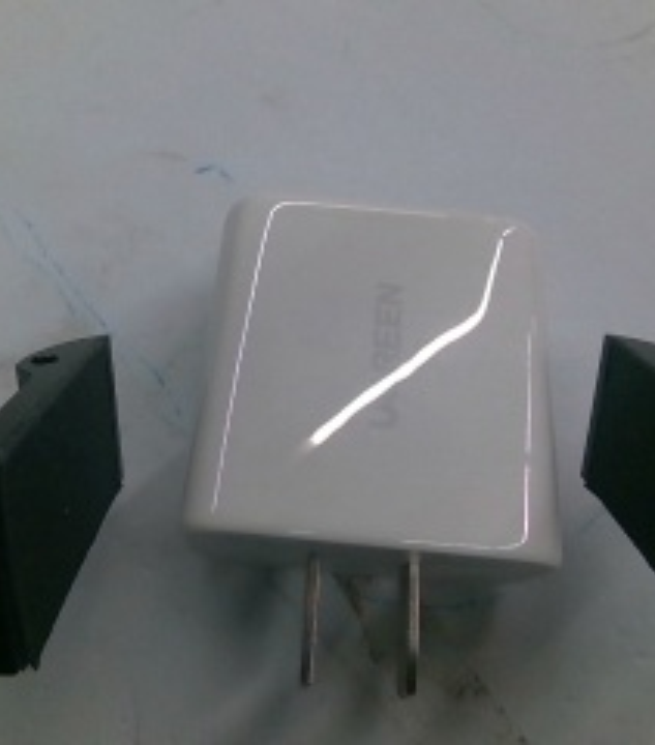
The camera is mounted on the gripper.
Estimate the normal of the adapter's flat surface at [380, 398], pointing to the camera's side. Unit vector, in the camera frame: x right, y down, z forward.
(0.07, -0.38, -0.92)
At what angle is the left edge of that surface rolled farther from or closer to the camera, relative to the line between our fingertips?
2 degrees closer.
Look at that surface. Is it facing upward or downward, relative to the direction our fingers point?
Up.
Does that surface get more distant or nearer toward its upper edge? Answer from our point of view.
More distant.
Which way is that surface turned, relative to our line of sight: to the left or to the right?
Right.
